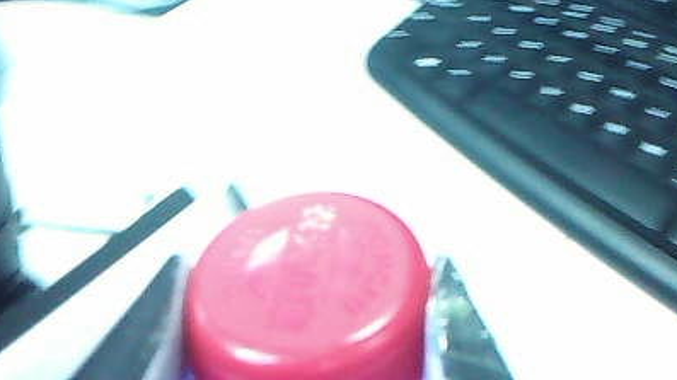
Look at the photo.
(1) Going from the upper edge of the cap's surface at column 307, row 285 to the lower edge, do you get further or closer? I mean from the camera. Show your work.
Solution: Normal (right, down, forward): (-0.05, -0.74, -0.67)
Result: Closer.
